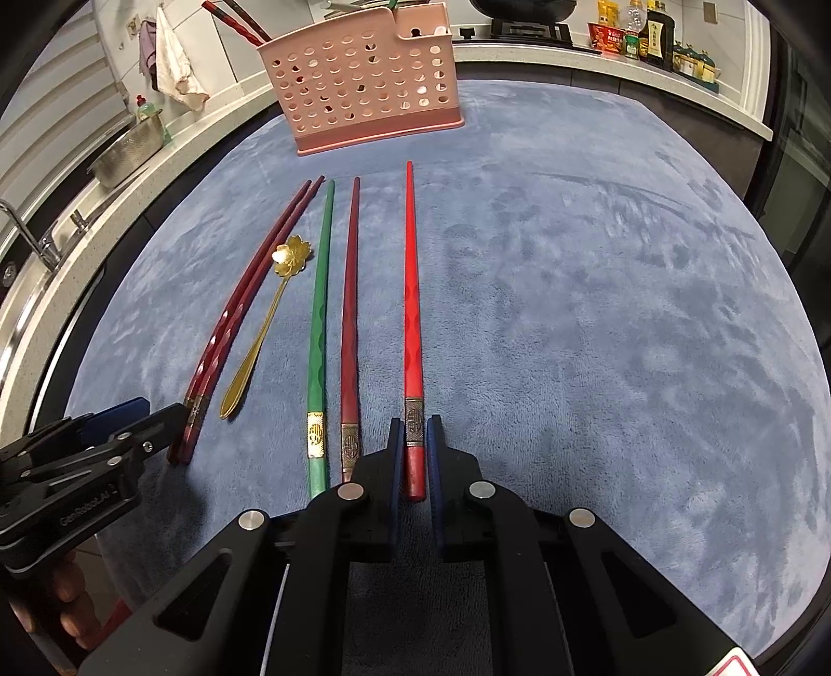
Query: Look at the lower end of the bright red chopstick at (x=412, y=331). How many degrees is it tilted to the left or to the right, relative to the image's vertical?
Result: 1 degree right
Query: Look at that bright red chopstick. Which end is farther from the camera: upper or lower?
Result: upper
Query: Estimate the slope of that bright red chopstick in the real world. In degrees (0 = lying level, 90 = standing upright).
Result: 1 degree
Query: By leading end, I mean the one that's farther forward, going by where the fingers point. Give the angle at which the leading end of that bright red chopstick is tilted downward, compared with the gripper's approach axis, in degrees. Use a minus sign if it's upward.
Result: -44
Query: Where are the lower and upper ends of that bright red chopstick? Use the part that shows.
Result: (x=416, y=501) and (x=409, y=161)
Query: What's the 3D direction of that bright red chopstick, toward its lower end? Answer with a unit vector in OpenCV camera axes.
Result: [0.02, 0.83, -0.55]
